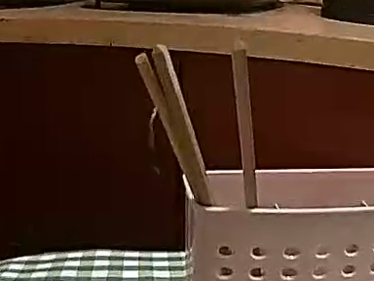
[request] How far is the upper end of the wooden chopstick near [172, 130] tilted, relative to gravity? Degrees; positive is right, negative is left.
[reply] -22
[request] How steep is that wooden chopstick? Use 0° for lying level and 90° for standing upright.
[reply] 62°
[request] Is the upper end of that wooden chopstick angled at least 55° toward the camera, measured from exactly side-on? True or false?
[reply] false
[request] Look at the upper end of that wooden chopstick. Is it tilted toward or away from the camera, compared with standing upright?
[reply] toward
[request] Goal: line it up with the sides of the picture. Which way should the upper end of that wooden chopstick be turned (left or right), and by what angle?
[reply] turn it 24° right
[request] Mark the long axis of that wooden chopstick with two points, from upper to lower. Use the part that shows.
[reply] [139, 54] and [206, 206]
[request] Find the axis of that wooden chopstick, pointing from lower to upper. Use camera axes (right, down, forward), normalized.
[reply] x=-0.33, y=-0.76, z=-0.56
